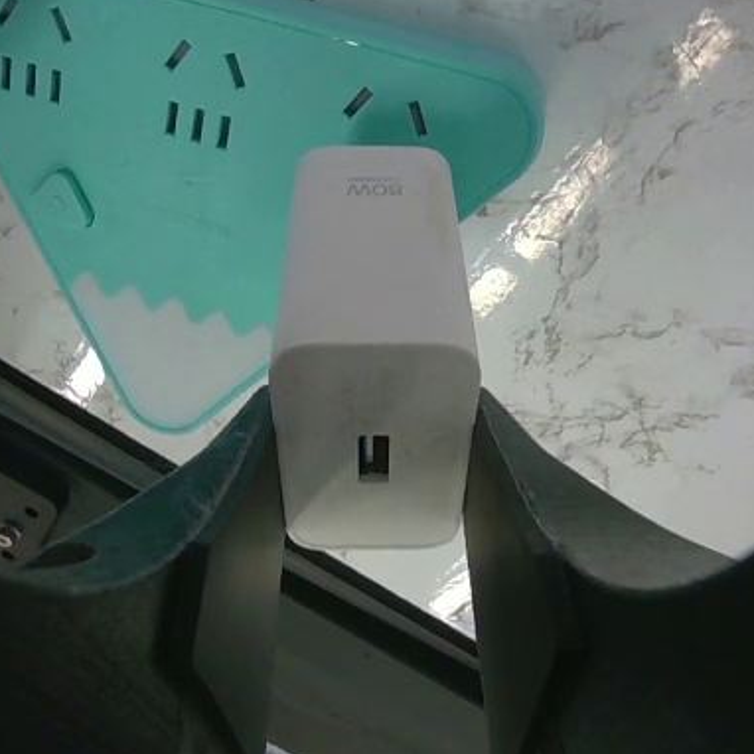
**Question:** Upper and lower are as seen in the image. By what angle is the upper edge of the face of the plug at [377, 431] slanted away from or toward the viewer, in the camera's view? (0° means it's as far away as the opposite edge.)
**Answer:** 38 deg toward

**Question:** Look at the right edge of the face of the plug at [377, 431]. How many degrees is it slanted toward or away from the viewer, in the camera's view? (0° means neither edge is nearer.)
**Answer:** 1 deg toward

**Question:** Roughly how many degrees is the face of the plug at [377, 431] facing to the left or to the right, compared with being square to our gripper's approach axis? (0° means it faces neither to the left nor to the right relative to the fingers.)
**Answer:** 1 deg left

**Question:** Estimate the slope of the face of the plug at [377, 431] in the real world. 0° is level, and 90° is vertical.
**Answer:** 13 deg

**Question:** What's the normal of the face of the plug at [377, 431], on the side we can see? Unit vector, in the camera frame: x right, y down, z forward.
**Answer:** x=-0.02, y=0.57, z=-0.82

